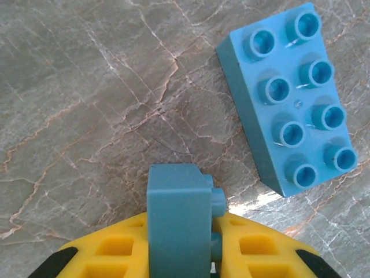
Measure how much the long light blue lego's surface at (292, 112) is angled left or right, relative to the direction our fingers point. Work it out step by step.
Normal (right, down, forward): [0.10, 0.11, -0.99]
Fingers: [0.00, -0.43, 0.90]
Result: 7° right.
